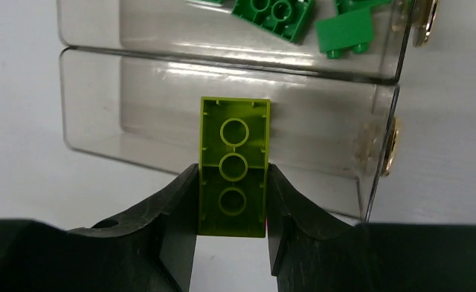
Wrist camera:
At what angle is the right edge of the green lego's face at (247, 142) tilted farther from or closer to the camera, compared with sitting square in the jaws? 0 degrees
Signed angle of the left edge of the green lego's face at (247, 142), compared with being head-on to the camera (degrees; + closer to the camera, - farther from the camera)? 0
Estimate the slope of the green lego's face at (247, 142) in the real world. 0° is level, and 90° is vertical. 23 degrees
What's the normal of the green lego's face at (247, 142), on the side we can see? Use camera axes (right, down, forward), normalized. (-0.03, 0.00, -1.00)
